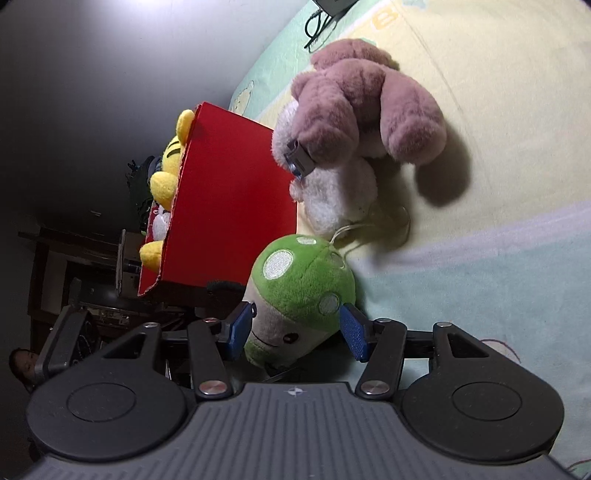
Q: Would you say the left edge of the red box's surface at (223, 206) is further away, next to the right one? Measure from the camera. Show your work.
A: Normal (right, down, forward): (0.60, -0.23, -0.77)
Result: no
